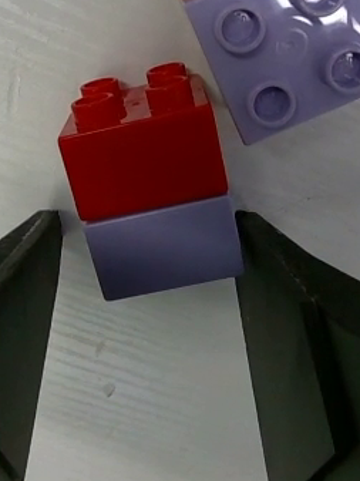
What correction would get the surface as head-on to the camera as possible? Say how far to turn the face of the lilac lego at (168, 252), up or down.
turn it up by 32 deg
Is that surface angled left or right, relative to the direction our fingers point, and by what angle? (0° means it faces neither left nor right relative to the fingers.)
0 deg
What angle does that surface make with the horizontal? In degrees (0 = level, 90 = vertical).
2 deg
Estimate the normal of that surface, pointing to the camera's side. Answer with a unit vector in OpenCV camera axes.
x=0.04, y=0.51, z=-0.86
